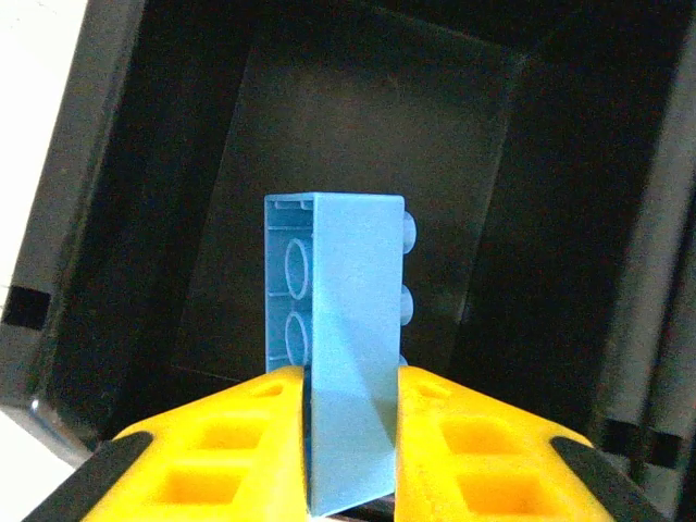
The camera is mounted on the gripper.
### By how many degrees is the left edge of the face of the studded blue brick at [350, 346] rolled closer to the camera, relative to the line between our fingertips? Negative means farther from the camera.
15

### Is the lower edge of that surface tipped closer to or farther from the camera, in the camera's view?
Farther

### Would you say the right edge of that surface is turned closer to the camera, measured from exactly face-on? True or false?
False

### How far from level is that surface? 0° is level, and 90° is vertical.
12 degrees

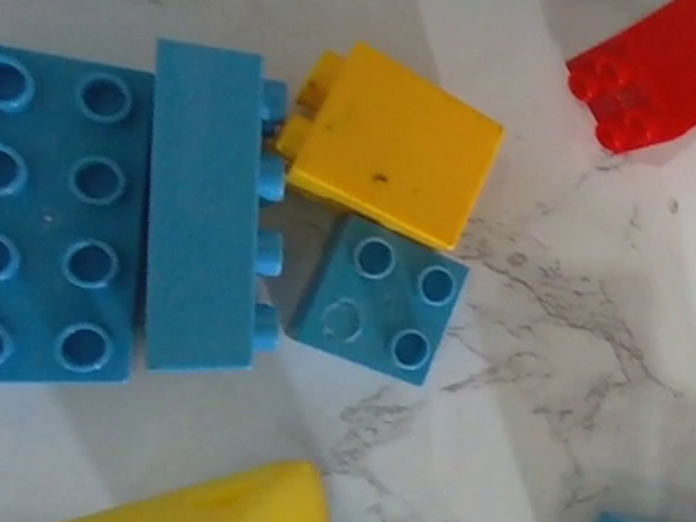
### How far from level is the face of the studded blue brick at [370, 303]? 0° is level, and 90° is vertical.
3 degrees

